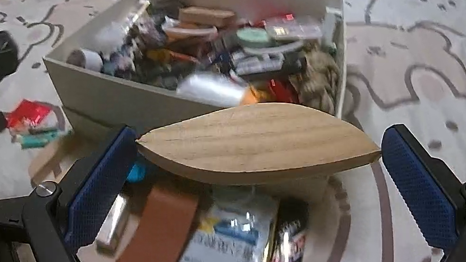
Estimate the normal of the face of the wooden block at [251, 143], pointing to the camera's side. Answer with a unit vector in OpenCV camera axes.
x=-0.02, y=-0.59, z=-0.81

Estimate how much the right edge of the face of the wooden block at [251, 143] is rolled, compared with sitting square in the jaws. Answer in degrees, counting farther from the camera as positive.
3

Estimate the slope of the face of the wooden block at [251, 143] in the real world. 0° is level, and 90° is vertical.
5 degrees

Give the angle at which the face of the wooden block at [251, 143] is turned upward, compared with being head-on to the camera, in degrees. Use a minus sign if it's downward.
33

